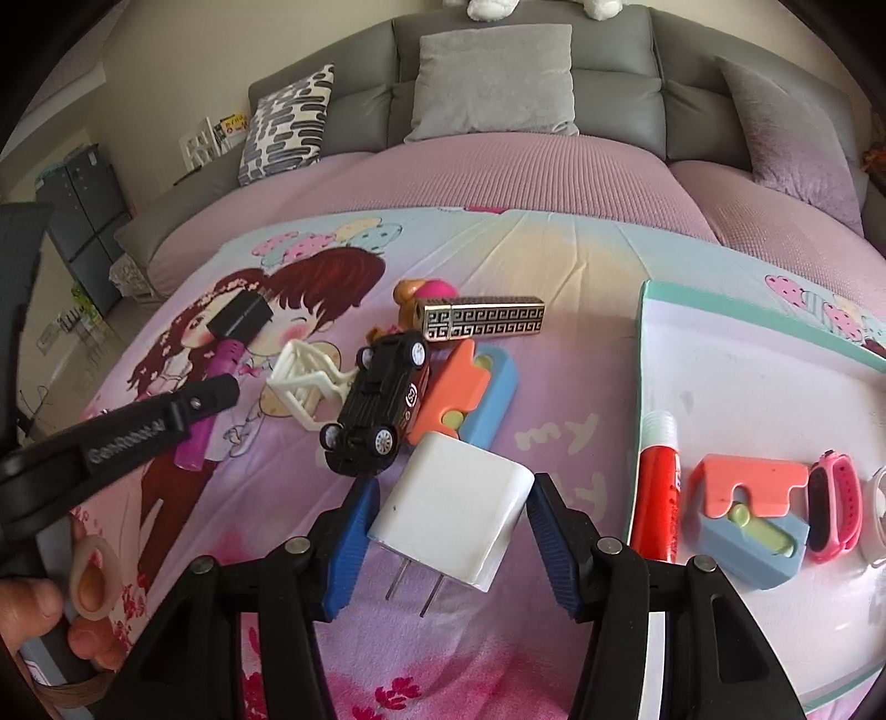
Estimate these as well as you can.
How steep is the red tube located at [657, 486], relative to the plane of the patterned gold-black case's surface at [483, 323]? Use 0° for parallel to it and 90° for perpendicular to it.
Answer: 42 deg.
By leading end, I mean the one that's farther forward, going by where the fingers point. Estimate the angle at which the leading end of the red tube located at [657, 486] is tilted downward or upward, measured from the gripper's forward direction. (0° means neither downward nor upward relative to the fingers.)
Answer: Upward by 34 deg.
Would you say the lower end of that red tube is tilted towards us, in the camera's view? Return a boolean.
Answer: True
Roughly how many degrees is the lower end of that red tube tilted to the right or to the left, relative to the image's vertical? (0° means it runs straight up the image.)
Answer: To the left by 4 deg.
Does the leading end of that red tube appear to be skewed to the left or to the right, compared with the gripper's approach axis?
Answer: To the right.
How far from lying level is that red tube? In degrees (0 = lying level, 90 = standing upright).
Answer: 8 deg.
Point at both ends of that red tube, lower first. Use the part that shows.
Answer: [649, 561] and [659, 411]
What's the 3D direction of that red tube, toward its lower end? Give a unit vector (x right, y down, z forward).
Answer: x=-0.40, y=0.64, z=-0.66
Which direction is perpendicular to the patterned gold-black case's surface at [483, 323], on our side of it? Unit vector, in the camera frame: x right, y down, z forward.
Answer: x=0.39, y=0.45, z=-0.80
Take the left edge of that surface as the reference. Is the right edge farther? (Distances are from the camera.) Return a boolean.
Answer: True
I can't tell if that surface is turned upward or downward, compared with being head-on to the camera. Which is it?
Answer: Downward.
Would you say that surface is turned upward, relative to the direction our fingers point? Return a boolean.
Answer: False
